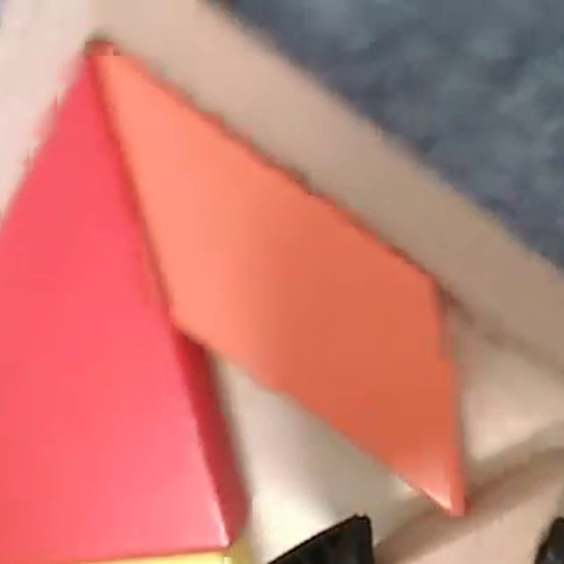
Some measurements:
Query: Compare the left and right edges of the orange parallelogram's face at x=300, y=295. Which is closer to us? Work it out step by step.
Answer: Normal (right, down, forward): [-0.31, 0.26, -0.91]
Result: right
